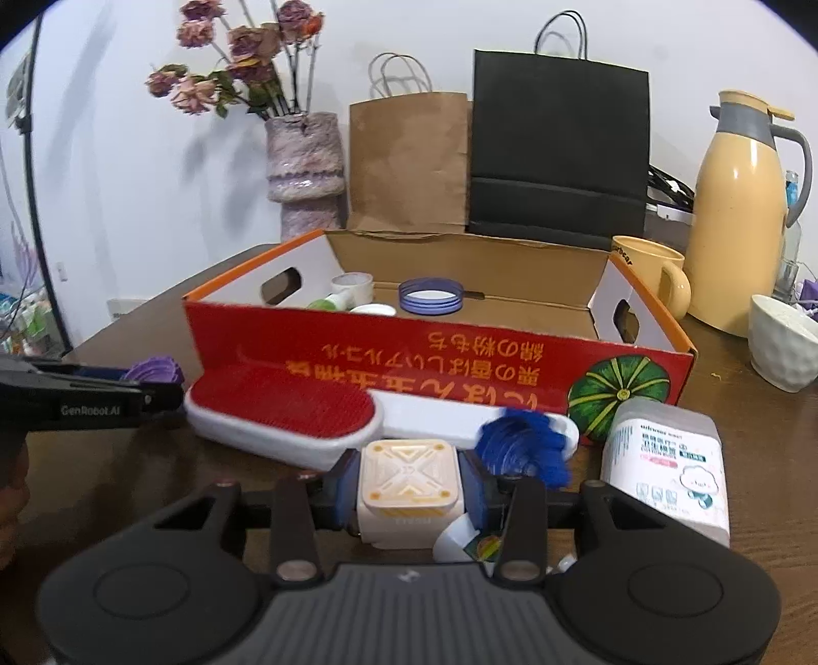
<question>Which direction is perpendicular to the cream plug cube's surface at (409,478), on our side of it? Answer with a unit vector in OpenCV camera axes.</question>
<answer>(-0.04, -0.92, -0.38)</answer>
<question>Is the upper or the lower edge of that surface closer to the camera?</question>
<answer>The lower edge.</answer>
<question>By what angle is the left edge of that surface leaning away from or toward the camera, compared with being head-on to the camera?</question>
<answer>3 degrees away from the camera.</answer>
